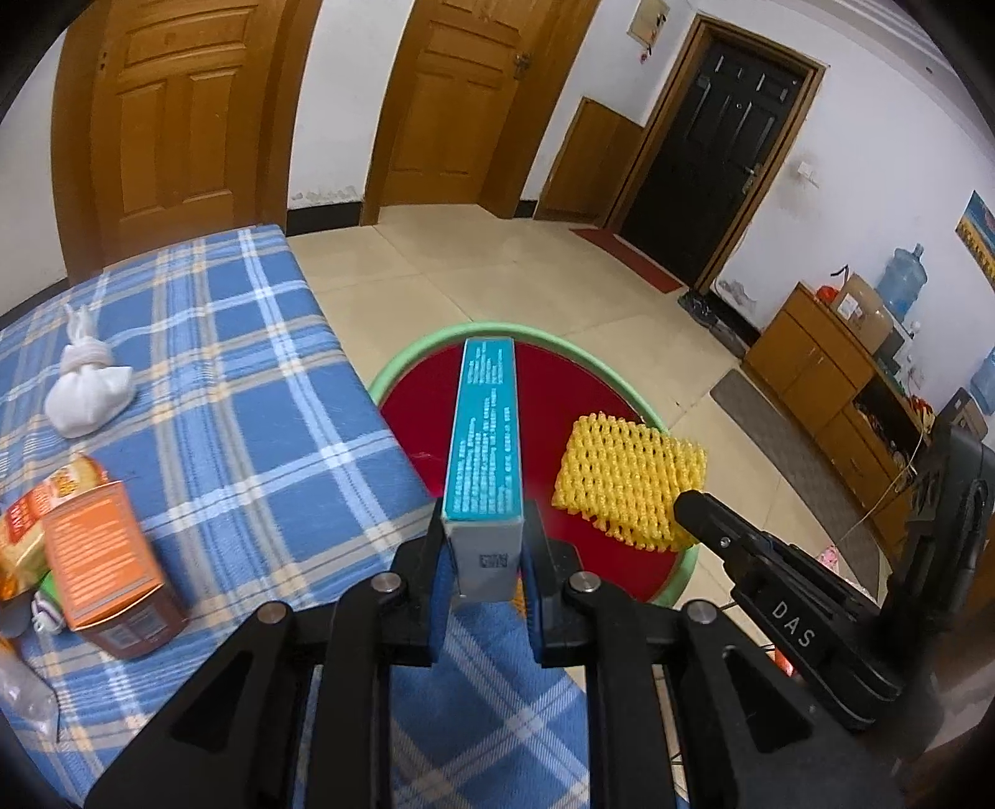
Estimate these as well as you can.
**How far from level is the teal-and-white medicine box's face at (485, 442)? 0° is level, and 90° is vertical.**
18°

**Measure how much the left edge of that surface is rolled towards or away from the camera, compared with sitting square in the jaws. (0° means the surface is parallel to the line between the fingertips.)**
Away from the camera by 2°

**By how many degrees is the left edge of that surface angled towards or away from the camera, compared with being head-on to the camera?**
Away from the camera by 2°

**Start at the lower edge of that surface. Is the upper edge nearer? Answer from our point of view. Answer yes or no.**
No

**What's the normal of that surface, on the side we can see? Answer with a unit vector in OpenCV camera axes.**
(-0.01, -0.73, -0.68)

